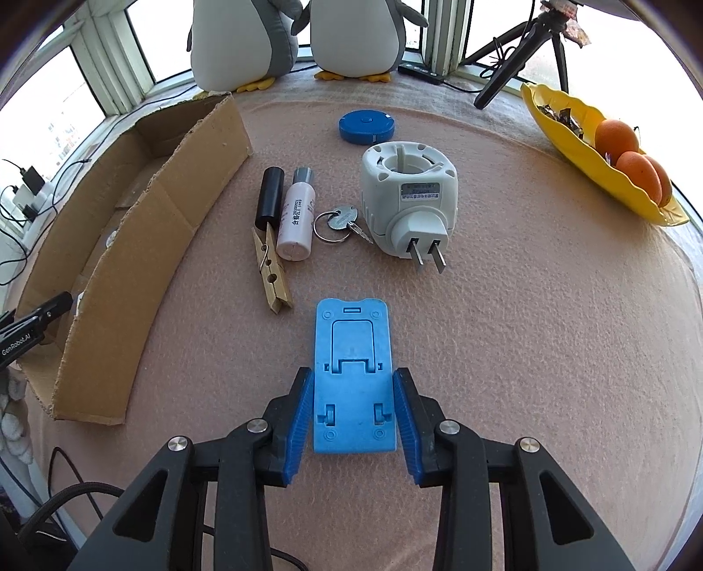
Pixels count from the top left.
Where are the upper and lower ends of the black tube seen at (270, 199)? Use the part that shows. (276, 166) and (265, 231)
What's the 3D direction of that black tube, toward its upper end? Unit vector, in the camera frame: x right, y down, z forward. x=-0.05, y=-0.91, z=0.42
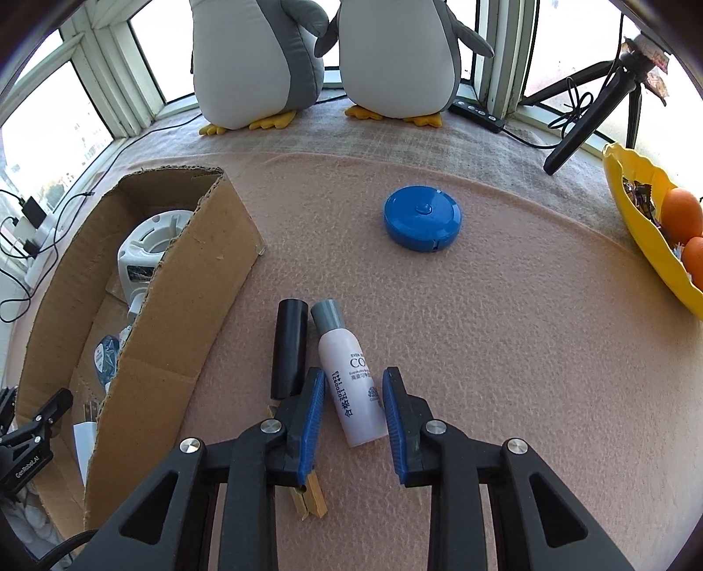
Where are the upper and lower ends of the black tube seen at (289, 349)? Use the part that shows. (295, 299) and (285, 400)
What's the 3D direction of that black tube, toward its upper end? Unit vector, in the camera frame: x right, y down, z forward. x=0.03, y=-0.87, z=0.49
